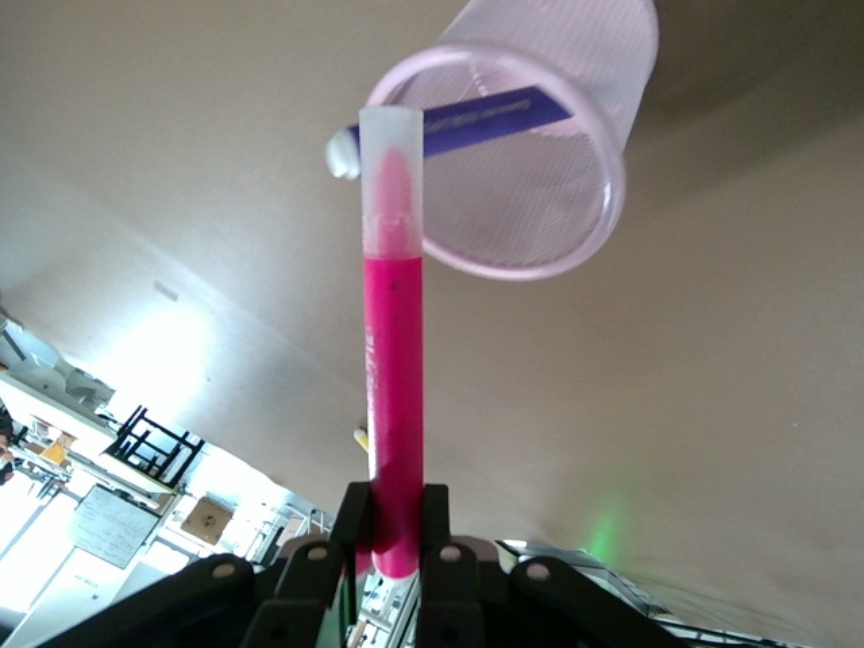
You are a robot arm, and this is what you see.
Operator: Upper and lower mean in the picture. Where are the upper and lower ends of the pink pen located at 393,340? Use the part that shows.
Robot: 387,107 and 401,578
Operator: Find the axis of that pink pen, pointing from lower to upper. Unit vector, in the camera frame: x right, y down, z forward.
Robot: (-0.01, -0.96, -0.28)
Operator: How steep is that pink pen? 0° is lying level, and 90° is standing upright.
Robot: 36 deg
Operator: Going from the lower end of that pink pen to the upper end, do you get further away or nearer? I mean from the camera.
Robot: nearer
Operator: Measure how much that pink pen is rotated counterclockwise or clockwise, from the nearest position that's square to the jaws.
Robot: 0 deg
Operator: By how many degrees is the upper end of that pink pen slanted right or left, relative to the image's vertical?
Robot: 2 deg left
